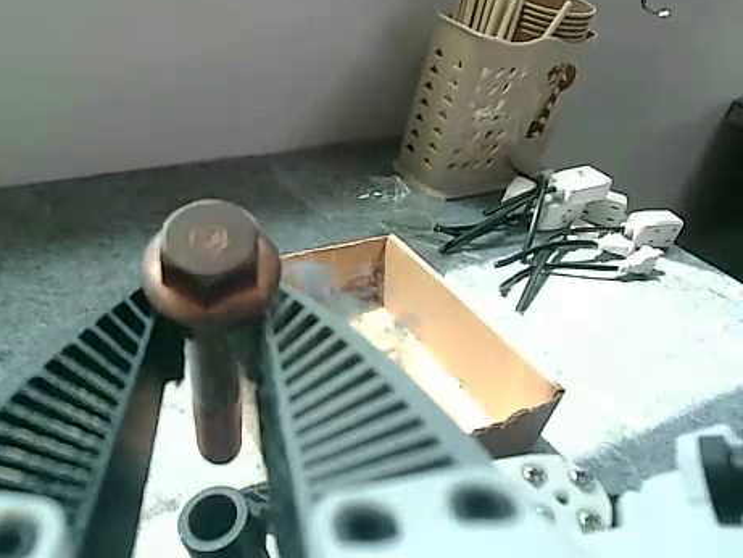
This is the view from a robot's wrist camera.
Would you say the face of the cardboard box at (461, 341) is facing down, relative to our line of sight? yes
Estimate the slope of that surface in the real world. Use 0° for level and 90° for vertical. 88 degrees
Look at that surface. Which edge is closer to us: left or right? right
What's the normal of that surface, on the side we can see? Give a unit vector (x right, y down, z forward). [-0.76, 0.14, -0.64]
